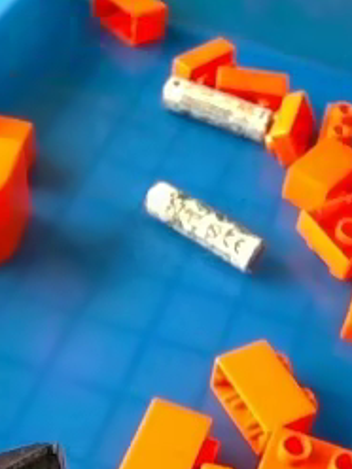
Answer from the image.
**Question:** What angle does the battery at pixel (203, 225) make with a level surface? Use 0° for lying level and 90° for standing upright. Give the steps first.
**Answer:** Ends: left (147, 191); right (257, 258)
Axis, right to left (right, down, forward): x=-0.79, y=-0.47, z=0.39
Up: x=0.12, y=-0.71, z=-0.69
Result: 2 deg

